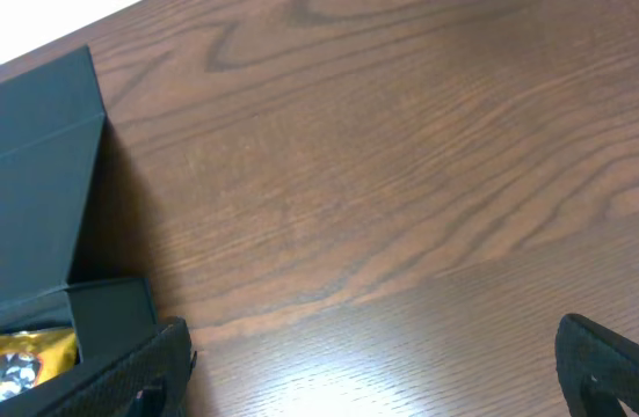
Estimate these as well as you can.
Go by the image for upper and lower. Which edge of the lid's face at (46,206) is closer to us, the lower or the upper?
Lower
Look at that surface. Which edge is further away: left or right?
Left
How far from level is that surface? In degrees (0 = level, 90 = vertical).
26 deg
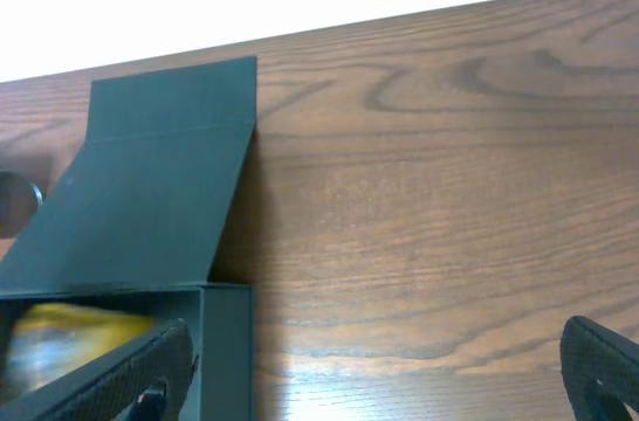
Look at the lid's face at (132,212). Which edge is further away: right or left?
Left
